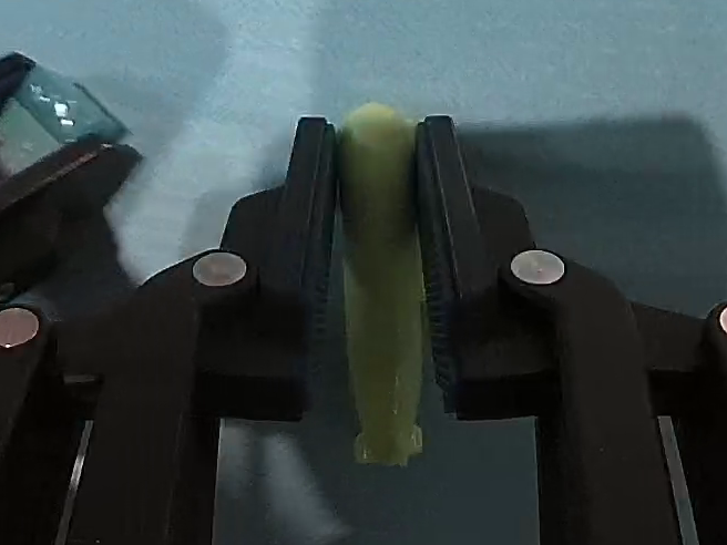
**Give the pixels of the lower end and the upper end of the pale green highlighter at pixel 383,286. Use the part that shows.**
395,464 and 371,104

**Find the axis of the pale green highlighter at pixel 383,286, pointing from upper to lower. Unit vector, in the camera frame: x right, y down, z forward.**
x=0.06, y=0.96, z=0.26

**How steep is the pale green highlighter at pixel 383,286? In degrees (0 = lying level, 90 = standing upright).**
14°

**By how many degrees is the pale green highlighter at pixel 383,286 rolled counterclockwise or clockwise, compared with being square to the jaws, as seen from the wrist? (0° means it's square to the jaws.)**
counterclockwise by 4°

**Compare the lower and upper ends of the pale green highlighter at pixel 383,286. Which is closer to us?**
the upper end

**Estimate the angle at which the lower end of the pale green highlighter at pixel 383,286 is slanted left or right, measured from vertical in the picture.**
right by 4°

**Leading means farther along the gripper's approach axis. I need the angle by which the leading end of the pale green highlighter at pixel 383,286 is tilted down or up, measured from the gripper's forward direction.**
up by 64°

